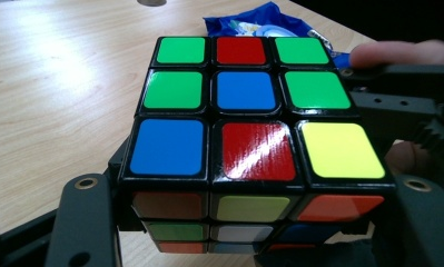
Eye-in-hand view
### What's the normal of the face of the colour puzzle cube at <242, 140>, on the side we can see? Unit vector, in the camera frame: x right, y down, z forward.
[0.04, -0.58, -0.82]

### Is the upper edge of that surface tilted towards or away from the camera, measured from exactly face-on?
away from the camera

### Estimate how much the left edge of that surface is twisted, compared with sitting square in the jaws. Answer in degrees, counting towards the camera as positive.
-1

